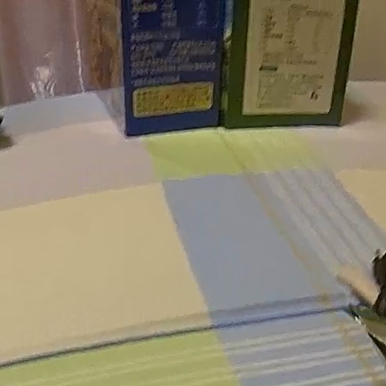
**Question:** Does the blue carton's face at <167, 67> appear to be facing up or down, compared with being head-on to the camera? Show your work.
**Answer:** Normal (right, down, forward): (0.30, 0.43, -0.85)
Result: down

